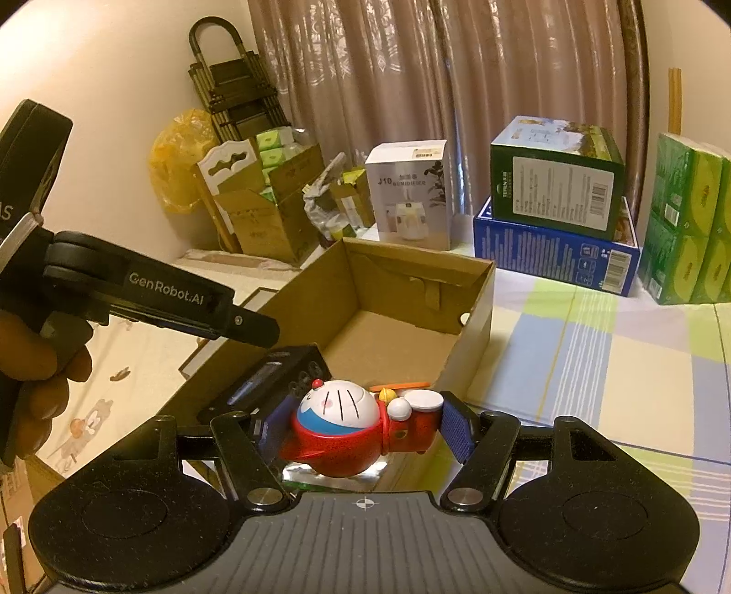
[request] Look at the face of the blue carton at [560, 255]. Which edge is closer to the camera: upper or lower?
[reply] the upper edge
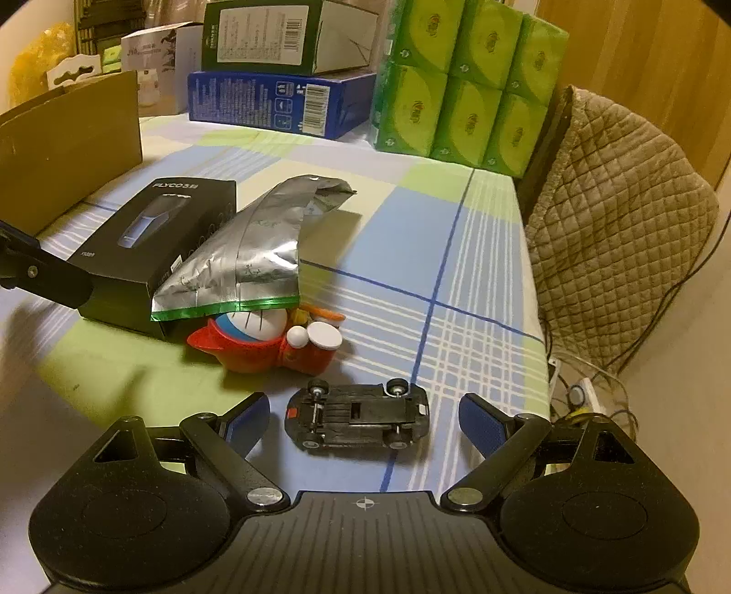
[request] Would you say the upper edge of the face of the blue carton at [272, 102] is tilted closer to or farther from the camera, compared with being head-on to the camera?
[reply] closer to the camera
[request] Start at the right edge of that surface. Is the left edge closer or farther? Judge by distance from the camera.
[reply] farther
